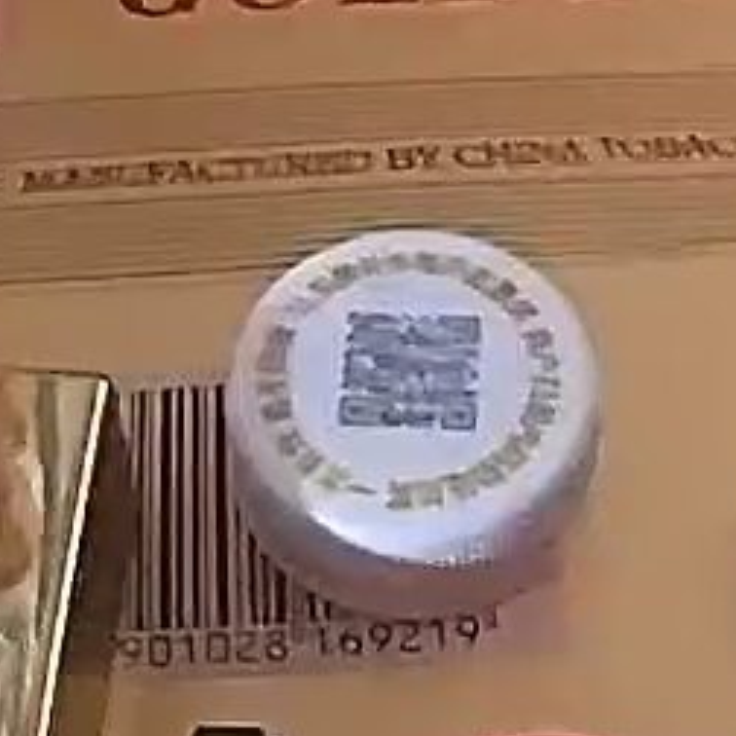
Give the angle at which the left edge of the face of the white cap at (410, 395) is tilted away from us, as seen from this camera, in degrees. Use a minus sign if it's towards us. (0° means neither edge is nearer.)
1
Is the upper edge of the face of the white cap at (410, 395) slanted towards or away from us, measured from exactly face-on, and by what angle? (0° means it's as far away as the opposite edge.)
30° away
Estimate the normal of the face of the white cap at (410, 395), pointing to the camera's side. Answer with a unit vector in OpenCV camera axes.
x=-0.03, y=-0.52, z=-0.86
